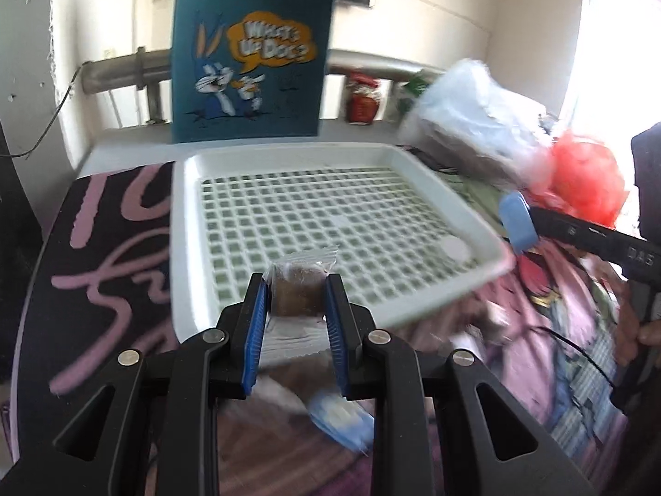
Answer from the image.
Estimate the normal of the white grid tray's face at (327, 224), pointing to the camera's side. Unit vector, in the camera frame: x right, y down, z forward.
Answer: (0.19, -0.70, -0.69)
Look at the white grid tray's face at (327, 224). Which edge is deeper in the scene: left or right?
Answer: the right edge
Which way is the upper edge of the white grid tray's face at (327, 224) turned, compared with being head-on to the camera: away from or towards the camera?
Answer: away from the camera
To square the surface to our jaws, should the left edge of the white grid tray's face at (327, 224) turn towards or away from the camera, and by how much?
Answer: turn it 5° away from the camera
